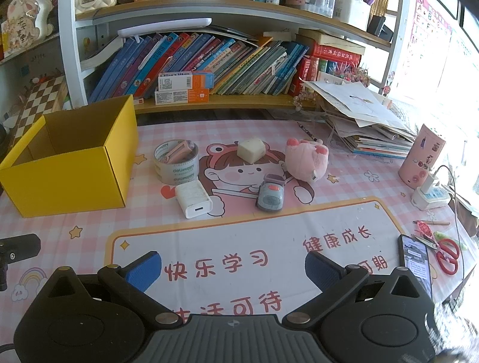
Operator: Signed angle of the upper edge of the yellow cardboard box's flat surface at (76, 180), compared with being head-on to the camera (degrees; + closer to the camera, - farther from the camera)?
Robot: 43
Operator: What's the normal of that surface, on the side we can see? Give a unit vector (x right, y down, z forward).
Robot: [0.23, 0.66, -0.72]
